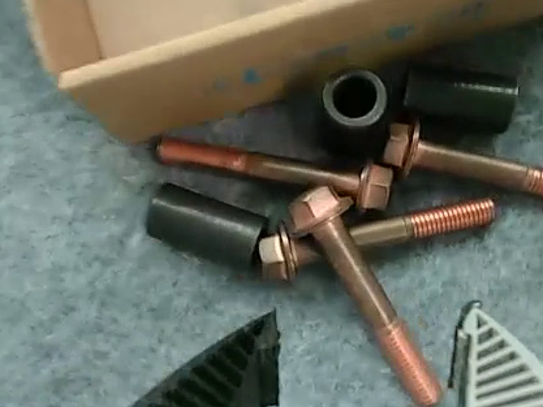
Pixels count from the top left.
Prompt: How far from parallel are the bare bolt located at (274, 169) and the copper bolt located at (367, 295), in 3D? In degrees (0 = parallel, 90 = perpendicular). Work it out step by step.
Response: Ends: right (390, 191); left (155, 146)
Axis, left to right (right, down, forward): x=0.96, y=0.19, z=-0.22
Other ends: upper (307, 191); lower (432, 405)
Other axis, lower to upper: x=-0.51, y=-0.85, z=-0.10
Result: 51°.

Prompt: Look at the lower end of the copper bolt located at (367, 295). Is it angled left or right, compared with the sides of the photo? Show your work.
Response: Ends: lower (432, 405); upper (307, 191)
Result: Right.

